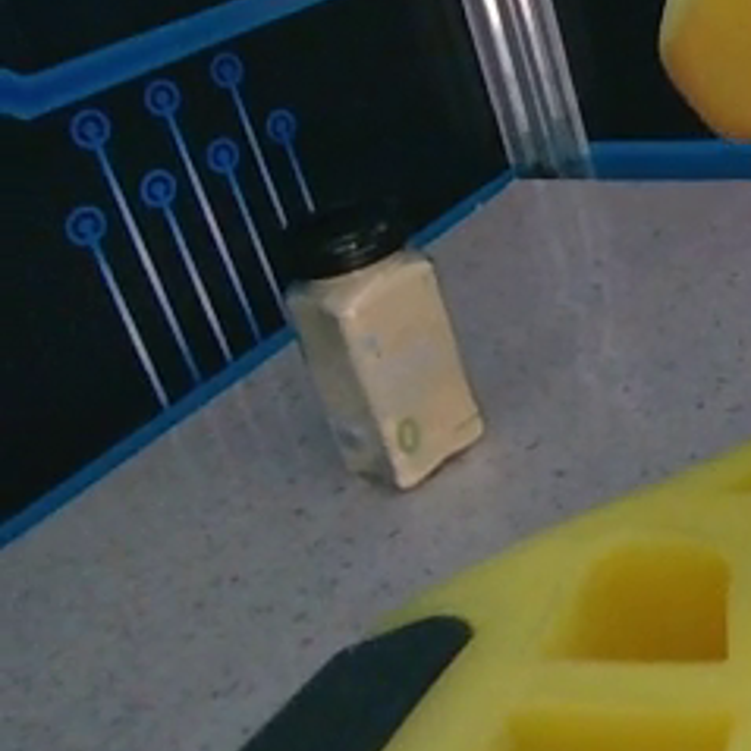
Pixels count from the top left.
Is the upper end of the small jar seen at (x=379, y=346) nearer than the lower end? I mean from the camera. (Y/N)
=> Y
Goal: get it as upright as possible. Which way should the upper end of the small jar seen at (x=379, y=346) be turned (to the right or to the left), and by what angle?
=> turn it right by 1°
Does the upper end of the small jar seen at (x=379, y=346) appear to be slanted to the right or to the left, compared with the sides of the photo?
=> left
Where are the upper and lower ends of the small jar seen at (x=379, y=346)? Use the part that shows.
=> (x=331, y=213) and (x=428, y=480)
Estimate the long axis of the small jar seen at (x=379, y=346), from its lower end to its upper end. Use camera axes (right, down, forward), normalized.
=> x=-0.33, y=-0.85, z=-0.41
